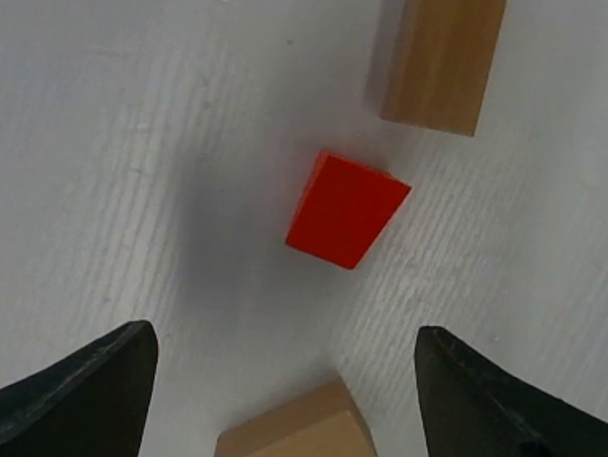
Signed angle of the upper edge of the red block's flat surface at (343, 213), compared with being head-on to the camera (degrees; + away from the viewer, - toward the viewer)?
-29
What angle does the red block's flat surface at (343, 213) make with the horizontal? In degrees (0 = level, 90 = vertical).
22°
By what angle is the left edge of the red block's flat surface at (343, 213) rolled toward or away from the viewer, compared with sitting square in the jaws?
7° away
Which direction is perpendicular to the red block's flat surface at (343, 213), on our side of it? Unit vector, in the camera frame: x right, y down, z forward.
[-0.13, 0.50, -0.86]
